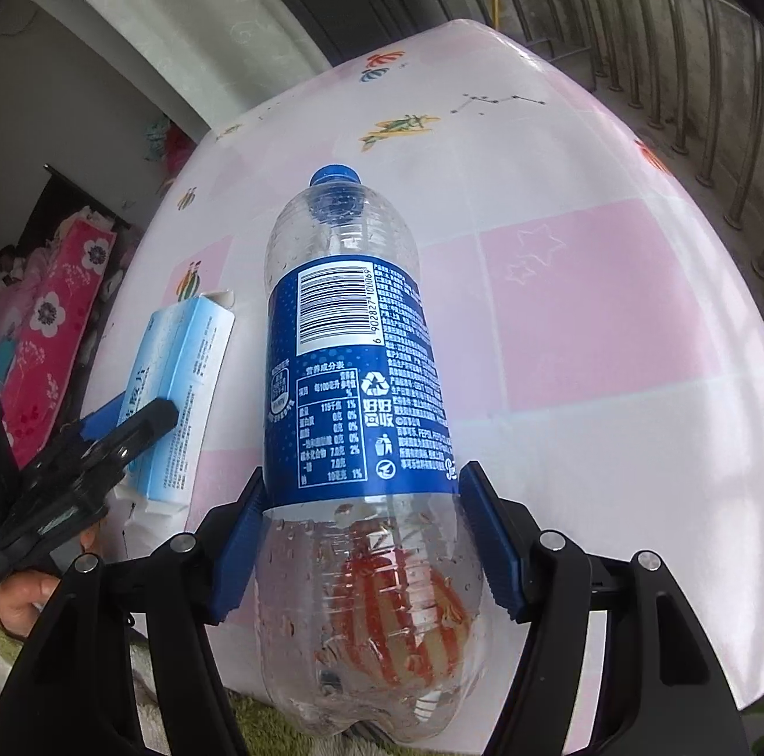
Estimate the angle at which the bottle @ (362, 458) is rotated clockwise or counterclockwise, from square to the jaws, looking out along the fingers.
CCW by 7°
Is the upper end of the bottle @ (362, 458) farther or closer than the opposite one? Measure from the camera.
farther
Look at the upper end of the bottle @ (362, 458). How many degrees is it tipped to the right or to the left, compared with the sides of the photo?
left by 5°
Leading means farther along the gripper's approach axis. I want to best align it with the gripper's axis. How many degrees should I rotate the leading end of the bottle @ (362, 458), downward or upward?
turn it down by 51°
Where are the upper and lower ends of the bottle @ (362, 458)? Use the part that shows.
(338, 164) and (389, 744)
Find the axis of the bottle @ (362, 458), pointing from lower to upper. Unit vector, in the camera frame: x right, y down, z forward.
(-0.11, -0.91, 0.41)
